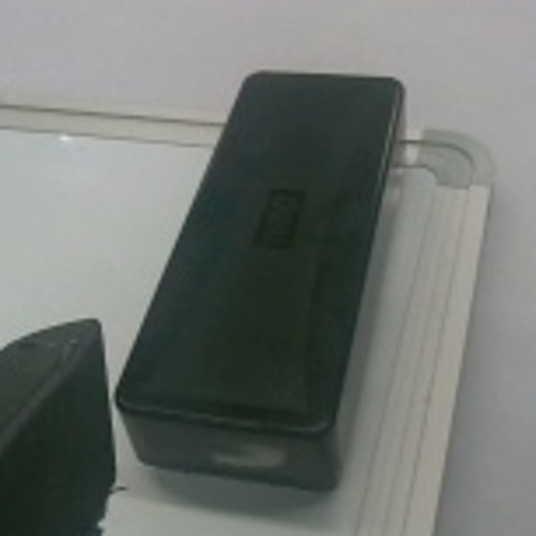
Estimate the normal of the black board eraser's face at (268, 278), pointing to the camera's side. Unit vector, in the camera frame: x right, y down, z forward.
(-0.11, -0.68, -0.73)
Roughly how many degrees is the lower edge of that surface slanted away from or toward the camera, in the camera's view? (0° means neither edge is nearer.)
42° toward the camera.
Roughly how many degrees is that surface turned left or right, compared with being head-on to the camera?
8° left.
